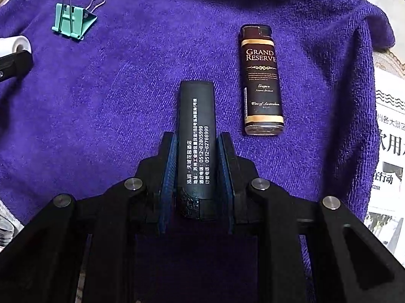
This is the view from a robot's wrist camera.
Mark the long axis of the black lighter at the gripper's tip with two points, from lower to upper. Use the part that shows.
(x=197, y=220) and (x=196, y=80)
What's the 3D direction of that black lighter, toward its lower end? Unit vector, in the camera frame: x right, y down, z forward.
x=0.01, y=0.97, z=-0.24
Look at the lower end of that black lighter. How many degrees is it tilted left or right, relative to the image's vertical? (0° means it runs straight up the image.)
0 deg.
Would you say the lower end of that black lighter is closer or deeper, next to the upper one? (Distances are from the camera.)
Closer.
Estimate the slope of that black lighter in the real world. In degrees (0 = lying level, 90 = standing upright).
1 deg.
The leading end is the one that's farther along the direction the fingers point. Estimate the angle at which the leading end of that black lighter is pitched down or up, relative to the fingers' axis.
Up by 44 deg.
